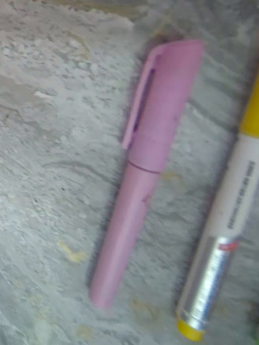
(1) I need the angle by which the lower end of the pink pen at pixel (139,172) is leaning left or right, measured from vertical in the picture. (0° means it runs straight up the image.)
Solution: Left by 16°
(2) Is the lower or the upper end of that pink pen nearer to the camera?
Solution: Upper
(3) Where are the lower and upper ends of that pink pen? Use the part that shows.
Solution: (99,308) and (179,38)
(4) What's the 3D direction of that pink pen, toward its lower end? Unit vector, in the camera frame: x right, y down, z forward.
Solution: (-0.29, 0.89, 0.34)
